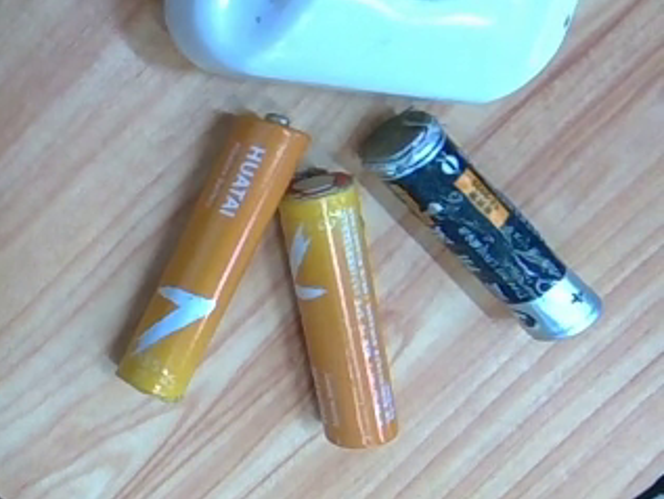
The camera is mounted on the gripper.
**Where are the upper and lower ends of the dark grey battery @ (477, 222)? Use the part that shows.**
(384, 122) and (580, 331)

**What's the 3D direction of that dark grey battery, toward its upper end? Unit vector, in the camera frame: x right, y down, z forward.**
x=-0.56, y=-0.65, z=-0.51

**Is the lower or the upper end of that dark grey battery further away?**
Lower.

